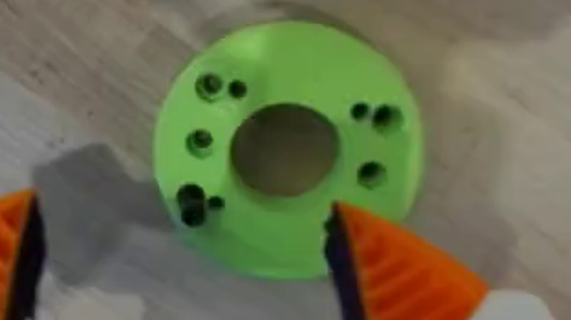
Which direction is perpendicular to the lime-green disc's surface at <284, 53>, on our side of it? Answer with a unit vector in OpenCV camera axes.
(0.03, 0.21, -0.98)
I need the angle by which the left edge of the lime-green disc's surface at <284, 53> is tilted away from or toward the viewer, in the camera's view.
Toward by 1°.
